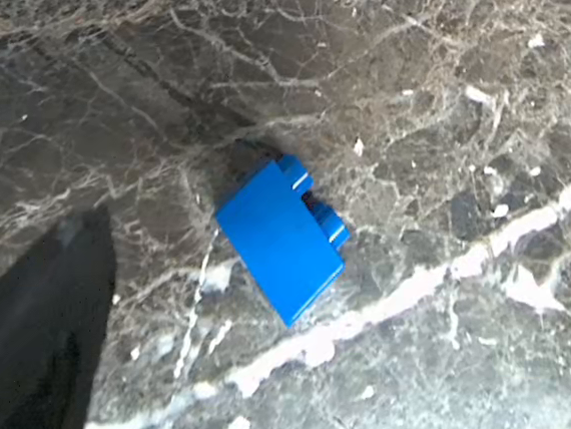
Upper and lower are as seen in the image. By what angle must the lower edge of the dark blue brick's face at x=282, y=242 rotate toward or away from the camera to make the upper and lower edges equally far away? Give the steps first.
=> Normal (right, down, forward): (0.08, 0.10, -0.99)
Result: turn it toward the camera by 8 deg
